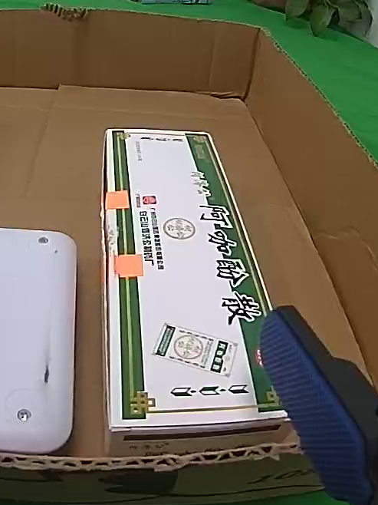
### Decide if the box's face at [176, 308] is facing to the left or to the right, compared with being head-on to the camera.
Right

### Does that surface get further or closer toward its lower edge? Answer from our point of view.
Closer

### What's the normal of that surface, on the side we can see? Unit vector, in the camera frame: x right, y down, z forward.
[0.17, -0.75, -0.64]

